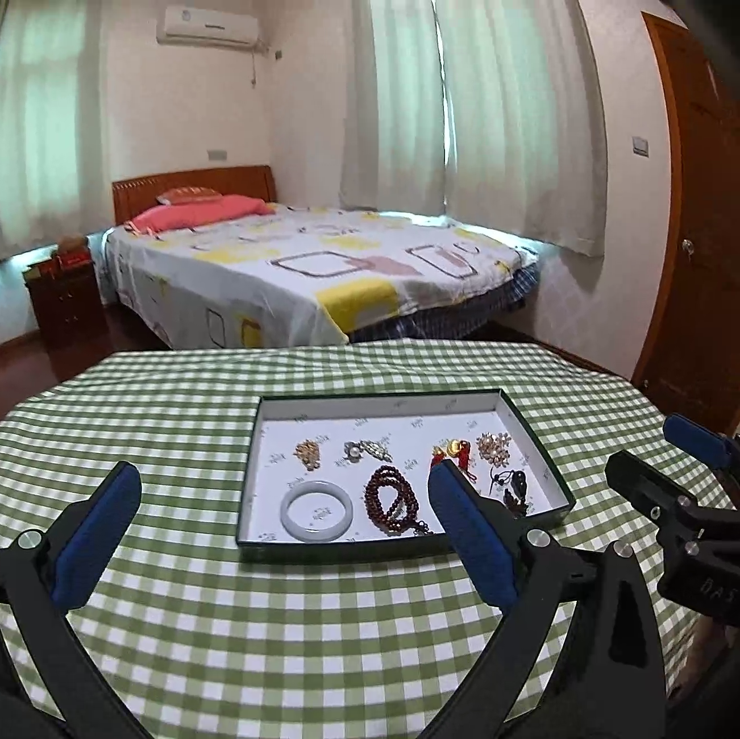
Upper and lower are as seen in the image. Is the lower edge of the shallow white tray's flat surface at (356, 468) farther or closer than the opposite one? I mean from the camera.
Closer.
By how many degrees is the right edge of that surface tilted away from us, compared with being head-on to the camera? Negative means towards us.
6
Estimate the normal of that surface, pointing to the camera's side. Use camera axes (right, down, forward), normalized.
[0.07, -0.86, -0.50]
